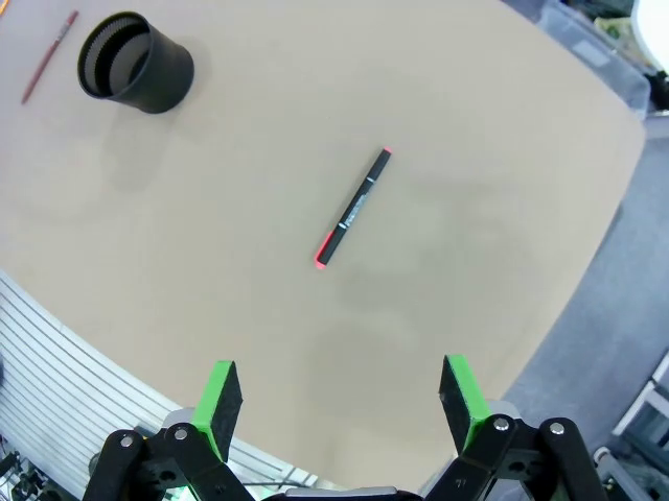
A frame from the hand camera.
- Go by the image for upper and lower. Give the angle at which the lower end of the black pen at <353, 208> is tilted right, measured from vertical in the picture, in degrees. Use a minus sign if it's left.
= -32
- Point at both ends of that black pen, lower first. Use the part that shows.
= <316, 267> and <390, 149>
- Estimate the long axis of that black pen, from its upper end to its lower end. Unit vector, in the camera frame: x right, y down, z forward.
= [-0.52, 0.84, 0.16]
